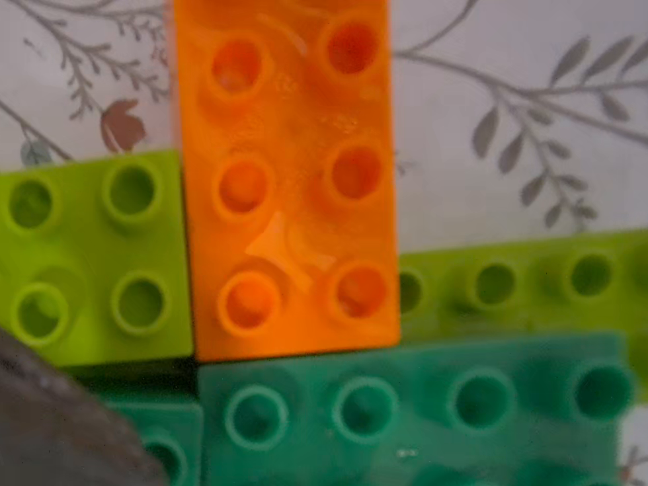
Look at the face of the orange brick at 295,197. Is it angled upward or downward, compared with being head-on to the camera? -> Up
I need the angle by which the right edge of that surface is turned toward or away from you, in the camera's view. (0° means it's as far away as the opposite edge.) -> Away by 14°
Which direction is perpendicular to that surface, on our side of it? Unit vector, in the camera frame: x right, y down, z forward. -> (0.30, -0.20, -0.93)
